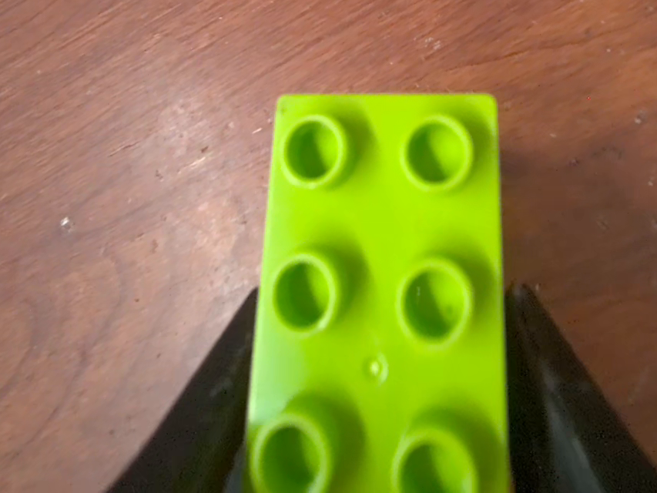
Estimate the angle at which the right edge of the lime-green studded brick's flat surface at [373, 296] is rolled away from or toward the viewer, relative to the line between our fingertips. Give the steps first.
Normal (right, down, forward): x=-0.14, y=0.02, z=-0.99
Line between the fingertips: x=0.99, y=0.03, z=-0.12
Result: toward the viewer by 1 degree
